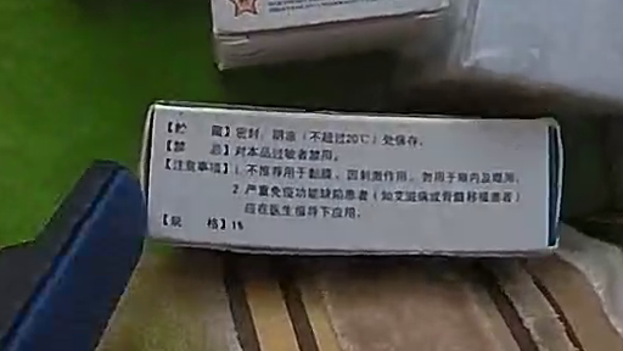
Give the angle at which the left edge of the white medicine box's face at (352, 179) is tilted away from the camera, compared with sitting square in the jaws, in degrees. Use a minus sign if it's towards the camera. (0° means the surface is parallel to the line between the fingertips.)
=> -11
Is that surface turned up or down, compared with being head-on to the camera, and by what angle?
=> 2 deg down
